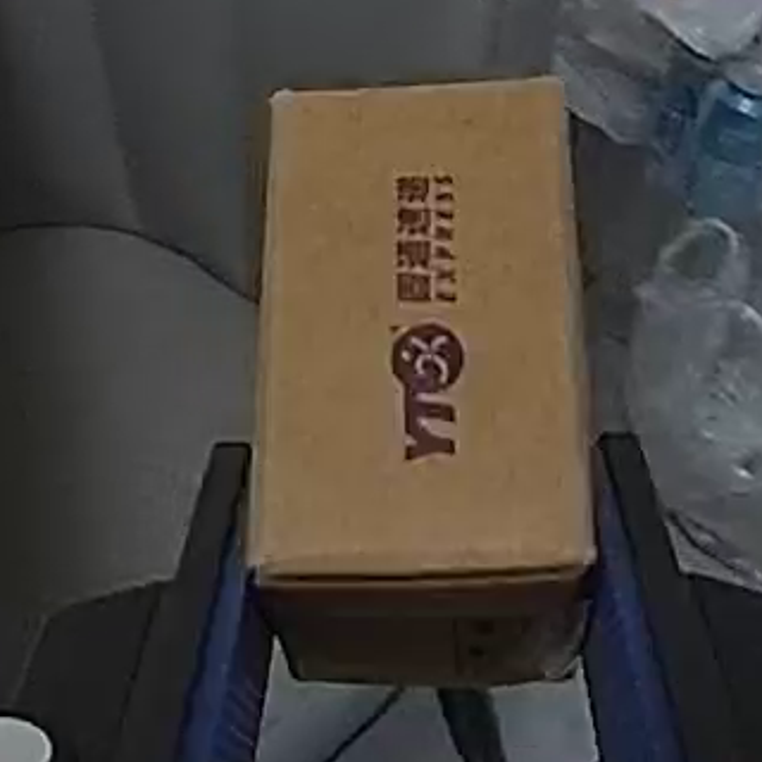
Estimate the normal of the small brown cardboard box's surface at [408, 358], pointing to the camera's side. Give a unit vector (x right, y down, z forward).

(-0.06, -0.42, -0.90)

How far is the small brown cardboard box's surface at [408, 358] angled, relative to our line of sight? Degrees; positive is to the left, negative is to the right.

3

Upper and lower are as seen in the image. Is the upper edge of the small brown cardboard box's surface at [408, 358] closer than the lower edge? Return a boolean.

False

